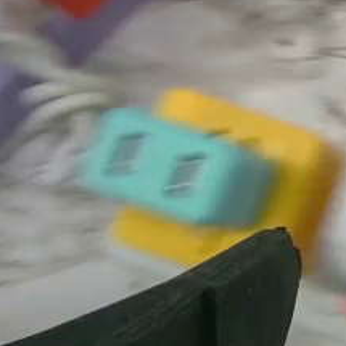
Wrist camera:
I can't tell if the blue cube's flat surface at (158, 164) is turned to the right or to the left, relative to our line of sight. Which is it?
Left
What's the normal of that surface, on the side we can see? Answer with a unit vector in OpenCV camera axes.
[-0.40, -0.14, -0.90]
